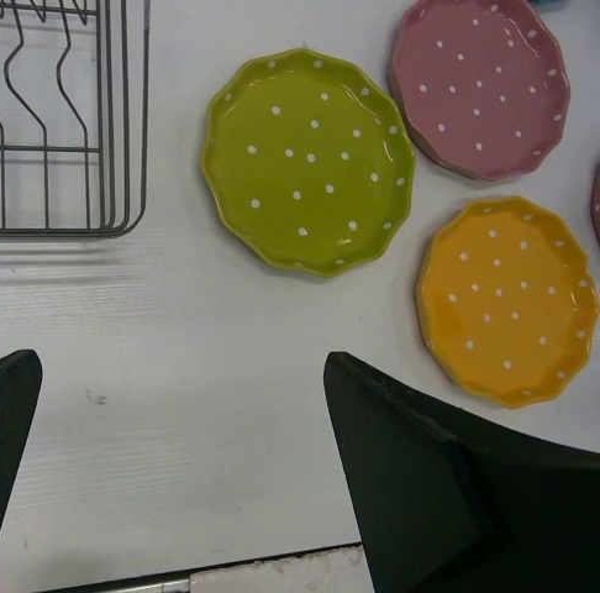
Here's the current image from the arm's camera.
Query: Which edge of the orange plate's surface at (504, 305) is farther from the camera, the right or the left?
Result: Right.
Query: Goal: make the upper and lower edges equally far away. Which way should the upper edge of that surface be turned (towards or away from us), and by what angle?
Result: Turn it 5° towards us.
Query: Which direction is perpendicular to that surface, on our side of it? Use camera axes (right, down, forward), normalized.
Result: [0.41, -0.08, -0.91]
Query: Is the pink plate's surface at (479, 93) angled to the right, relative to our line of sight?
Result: Yep.
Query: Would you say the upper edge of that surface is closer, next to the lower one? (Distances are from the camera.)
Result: Nope.
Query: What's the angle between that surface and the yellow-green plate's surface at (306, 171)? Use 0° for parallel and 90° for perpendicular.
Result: 0°.
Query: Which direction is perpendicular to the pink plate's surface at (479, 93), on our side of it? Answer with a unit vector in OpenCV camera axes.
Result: [0.41, -0.08, -0.91]
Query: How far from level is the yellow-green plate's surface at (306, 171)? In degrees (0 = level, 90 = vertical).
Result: 0°.
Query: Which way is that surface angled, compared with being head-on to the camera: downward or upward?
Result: Up.
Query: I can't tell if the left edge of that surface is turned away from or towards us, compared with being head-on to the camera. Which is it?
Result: Towards.
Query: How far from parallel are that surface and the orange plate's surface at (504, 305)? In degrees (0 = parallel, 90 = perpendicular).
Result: 0°.
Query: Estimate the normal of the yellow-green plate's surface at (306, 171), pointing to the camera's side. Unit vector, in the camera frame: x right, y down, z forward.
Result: [0.41, -0.07, -0.91]
